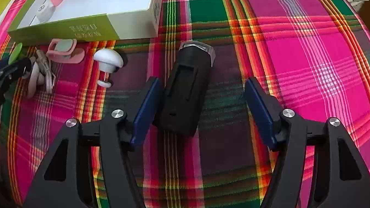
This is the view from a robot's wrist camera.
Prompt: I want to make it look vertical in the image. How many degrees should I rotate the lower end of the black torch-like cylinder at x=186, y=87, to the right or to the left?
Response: Turn it to the right by 15 deg

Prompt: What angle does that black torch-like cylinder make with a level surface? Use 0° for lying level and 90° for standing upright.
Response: 4 deg

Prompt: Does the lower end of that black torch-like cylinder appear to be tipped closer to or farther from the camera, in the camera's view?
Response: Closer to the camera

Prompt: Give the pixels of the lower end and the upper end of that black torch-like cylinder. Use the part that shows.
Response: x=173, y=133 and x=198, y=41

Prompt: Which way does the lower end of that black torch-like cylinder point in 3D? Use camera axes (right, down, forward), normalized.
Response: (-0.25, 0.95, -0.16)

